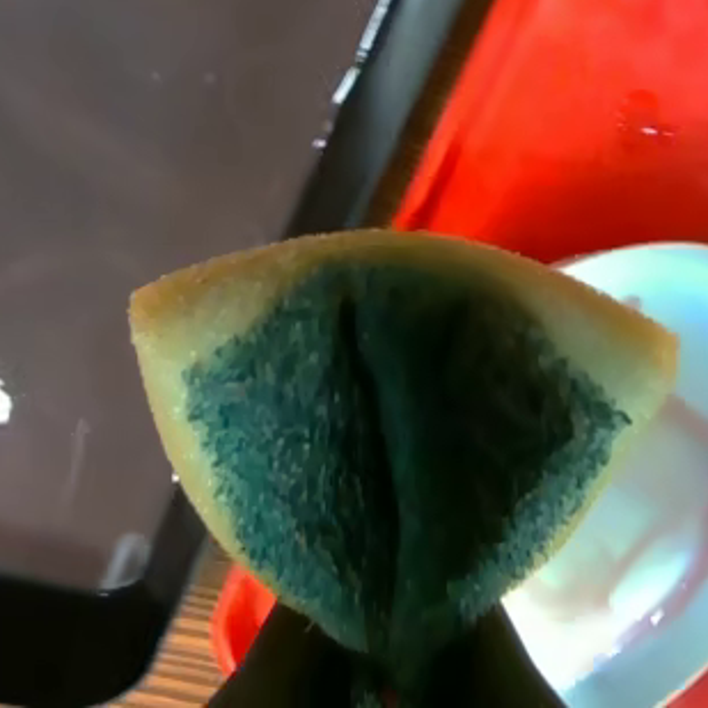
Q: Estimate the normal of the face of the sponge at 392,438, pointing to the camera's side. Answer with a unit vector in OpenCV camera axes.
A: [-0.05, -0.19, -0.98]
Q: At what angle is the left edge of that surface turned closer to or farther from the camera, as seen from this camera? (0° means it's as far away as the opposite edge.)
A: 0°
